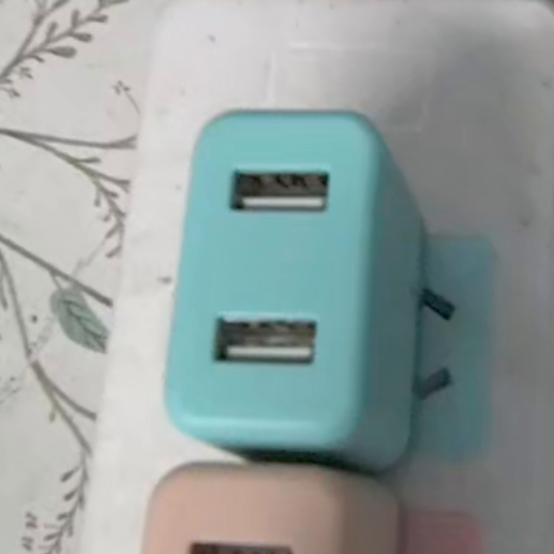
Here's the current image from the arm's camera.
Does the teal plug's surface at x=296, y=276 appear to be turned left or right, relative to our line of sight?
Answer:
left
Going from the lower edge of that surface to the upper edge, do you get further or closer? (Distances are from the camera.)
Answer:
further
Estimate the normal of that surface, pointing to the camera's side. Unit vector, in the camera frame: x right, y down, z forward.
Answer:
x=-0.27, y=-0.21, z=-0.94
